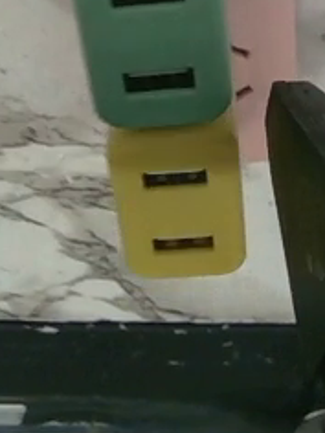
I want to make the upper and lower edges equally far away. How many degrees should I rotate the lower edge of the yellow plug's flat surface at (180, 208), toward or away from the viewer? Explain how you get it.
Normal (right, down, forward): x=0.01, y=0.70, z=-0.71
Result: turn it toward the viewer by 44°

